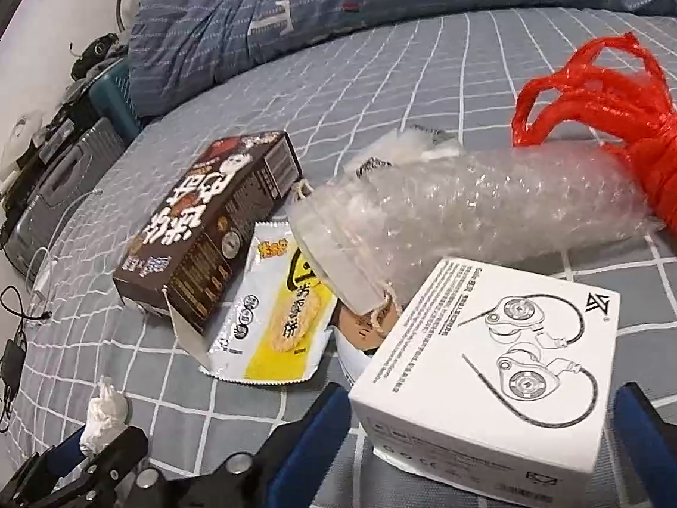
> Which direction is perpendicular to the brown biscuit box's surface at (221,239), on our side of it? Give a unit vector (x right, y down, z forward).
[0.85, 0.08, -0.53]
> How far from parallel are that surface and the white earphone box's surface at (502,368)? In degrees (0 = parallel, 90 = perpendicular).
90 deg
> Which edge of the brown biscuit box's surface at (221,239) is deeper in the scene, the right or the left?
The right edge
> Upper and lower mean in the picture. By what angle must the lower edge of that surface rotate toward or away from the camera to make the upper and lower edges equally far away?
Turn it 4 deg toward the camera
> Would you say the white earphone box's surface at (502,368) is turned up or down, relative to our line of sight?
Up
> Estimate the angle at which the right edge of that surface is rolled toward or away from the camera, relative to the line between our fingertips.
1 deg toward the camera
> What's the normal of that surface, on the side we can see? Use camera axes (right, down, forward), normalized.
[-0.26, -0.80, -0.54]
